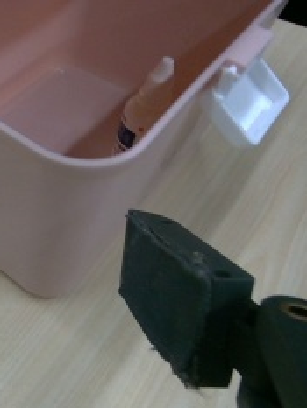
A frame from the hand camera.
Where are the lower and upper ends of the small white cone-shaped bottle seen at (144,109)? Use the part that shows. (115,153) and (176,60)
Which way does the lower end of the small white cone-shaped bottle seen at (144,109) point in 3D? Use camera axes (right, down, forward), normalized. (-0.49, 0.61, 0.62)
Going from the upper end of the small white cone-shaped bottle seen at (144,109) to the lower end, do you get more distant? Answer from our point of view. yes
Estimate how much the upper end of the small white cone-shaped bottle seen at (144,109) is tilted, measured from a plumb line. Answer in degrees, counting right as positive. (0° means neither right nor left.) 11
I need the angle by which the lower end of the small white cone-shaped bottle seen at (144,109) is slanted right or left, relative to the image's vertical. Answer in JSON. {"direction": "left", "degrees": 33}
